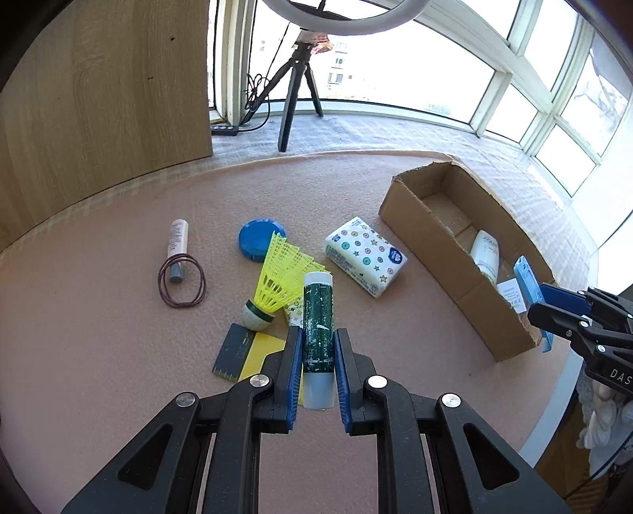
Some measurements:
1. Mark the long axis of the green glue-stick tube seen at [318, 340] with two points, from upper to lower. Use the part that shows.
[318, 271] and [317, 409]
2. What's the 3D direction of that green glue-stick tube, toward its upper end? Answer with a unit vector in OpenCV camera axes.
[0.01, -0.89, 0.45]
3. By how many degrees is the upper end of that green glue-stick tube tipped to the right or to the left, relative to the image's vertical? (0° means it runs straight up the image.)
0°
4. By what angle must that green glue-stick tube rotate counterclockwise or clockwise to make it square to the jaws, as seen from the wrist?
turn it CCW by 1°
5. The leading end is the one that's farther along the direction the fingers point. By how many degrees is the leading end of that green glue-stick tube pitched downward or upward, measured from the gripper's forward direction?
up by 51°
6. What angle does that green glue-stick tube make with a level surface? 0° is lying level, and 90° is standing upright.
9°
